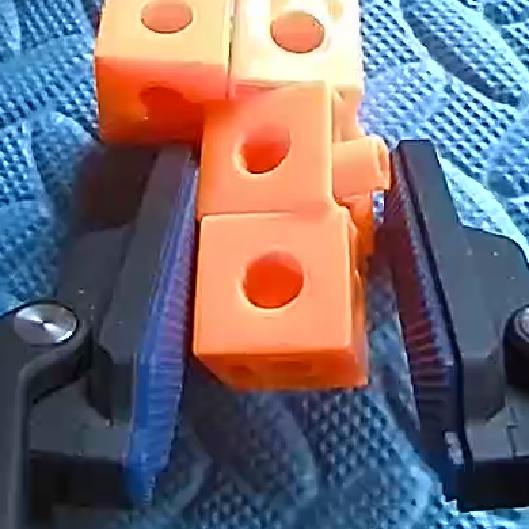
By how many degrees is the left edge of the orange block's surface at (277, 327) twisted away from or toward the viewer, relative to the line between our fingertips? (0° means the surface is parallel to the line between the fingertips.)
Away by 4 degrees
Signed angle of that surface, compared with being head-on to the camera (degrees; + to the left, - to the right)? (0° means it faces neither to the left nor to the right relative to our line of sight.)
5
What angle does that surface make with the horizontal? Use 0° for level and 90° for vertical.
2 degrees
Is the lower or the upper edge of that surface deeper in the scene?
Upper
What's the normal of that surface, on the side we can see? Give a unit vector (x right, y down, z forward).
(-0.09, -0.38, -0.92)
